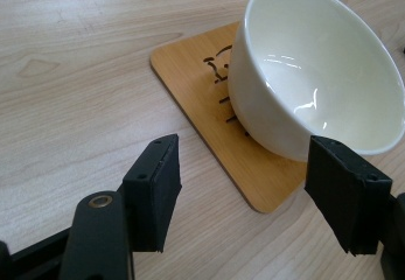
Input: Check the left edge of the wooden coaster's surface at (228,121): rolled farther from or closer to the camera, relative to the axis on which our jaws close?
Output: closer
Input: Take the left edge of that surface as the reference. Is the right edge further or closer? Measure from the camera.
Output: further
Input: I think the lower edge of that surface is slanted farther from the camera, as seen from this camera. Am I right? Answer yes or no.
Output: no
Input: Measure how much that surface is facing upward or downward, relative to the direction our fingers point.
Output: up by 41°
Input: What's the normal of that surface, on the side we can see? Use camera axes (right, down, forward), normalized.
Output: [0.31, -0.36, -0.88]
